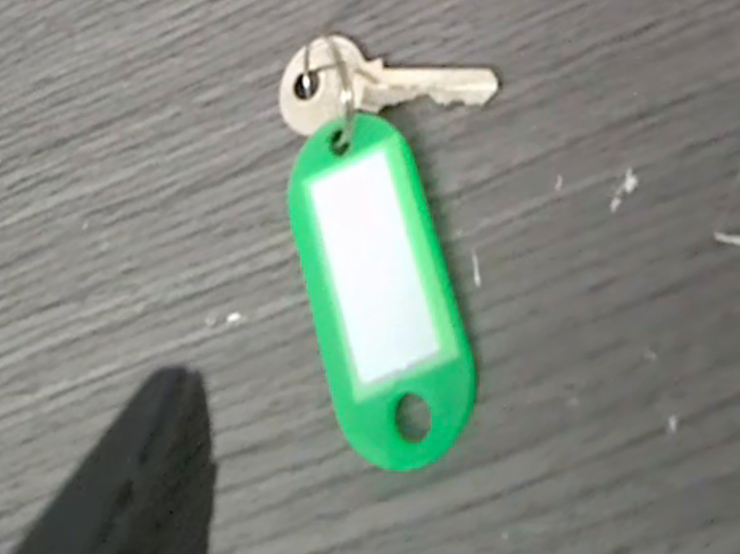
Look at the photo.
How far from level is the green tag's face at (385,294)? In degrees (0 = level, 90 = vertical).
3°
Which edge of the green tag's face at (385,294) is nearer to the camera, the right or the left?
the right edge
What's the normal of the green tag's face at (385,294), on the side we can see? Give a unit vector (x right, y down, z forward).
[-0.49, -0.03, -0.87]
